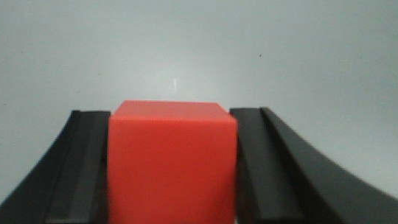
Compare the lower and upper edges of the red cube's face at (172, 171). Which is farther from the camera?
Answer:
lower
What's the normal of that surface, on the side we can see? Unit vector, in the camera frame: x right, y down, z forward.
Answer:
[0.13, 0.22, -0.97]
